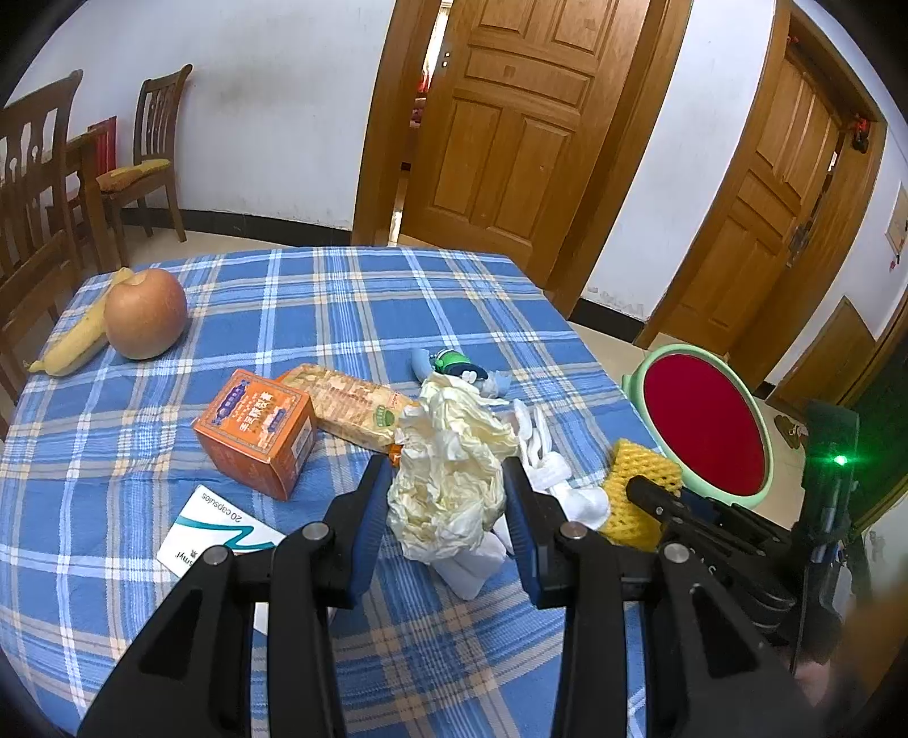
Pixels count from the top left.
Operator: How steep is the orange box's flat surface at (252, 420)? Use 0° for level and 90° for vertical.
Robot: 1°
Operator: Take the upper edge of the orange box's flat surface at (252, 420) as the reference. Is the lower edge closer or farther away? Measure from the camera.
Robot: closer
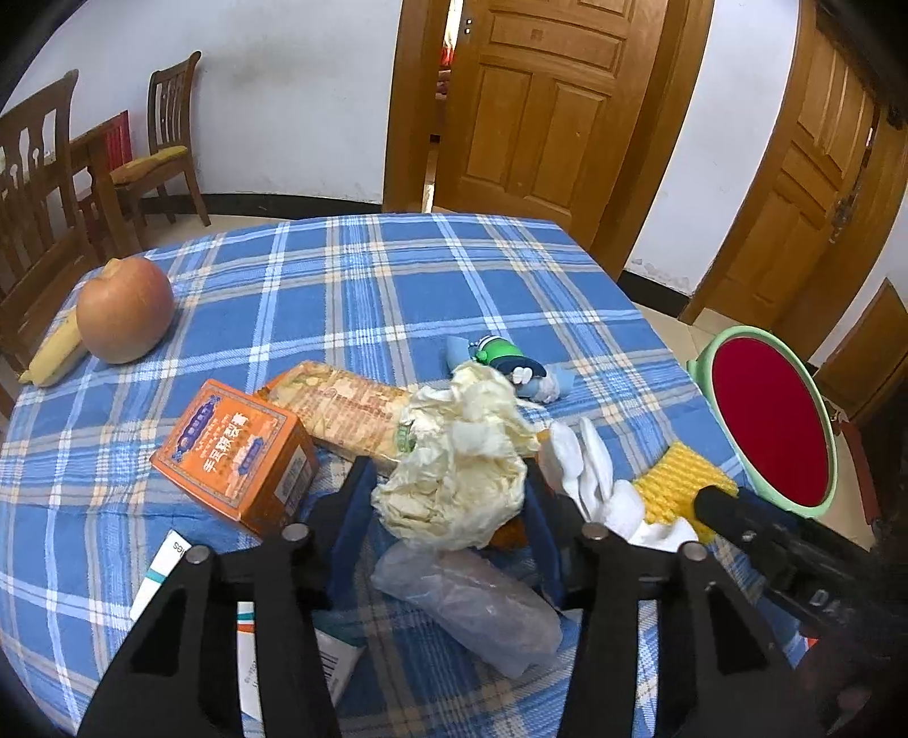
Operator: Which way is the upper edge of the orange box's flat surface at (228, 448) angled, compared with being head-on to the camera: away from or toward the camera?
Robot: away from the camera
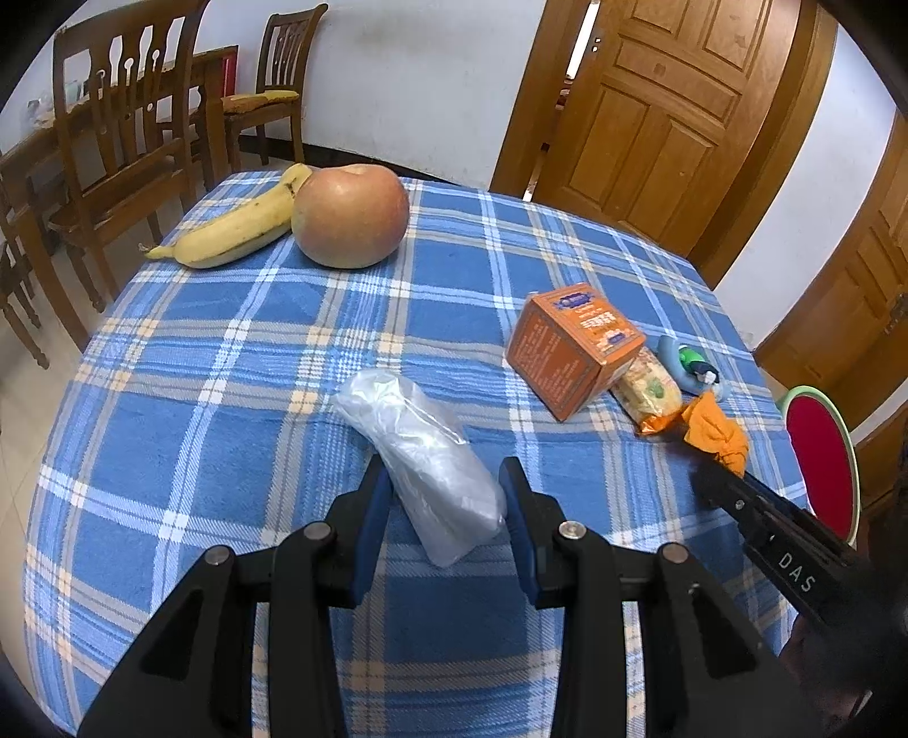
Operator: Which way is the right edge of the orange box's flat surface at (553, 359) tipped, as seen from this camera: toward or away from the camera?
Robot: toward the camera
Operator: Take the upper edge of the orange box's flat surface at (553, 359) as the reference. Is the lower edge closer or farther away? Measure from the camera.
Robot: farther away
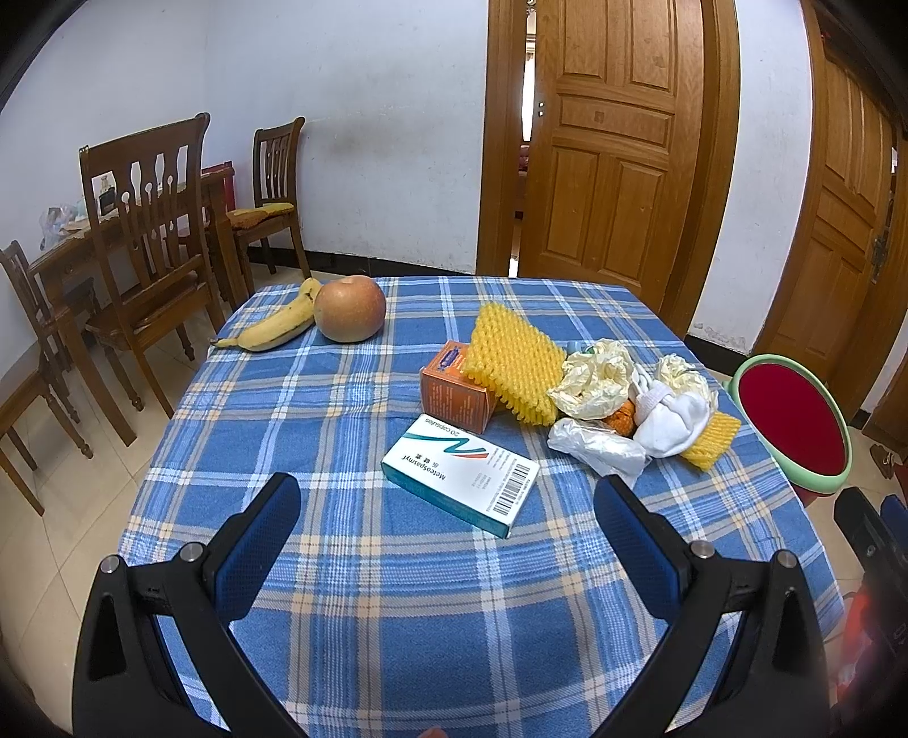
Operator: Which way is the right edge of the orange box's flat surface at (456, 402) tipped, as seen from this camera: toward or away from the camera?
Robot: toward the camera
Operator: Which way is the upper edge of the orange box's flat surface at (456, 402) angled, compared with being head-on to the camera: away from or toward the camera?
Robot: toward the camera
